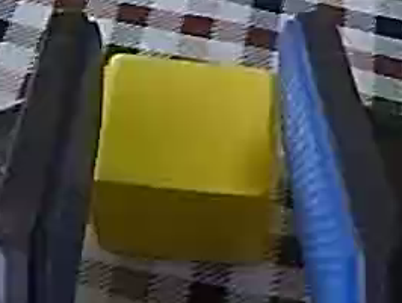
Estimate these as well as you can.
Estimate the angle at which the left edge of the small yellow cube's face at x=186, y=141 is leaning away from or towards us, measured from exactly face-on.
2° towards us

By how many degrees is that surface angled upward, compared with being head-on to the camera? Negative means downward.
28

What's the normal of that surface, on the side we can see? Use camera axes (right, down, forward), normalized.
(0.04, -0.47, -0.88)

